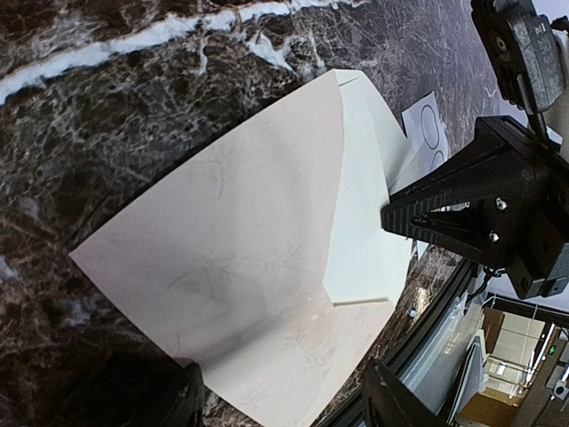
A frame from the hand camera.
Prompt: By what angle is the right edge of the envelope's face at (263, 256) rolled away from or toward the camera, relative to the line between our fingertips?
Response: away by 42 degrees

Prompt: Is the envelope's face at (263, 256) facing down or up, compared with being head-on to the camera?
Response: down

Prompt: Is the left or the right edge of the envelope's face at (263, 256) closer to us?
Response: left

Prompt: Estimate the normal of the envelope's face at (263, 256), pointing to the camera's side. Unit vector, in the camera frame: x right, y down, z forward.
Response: [0.67, 0.15, -0.72]

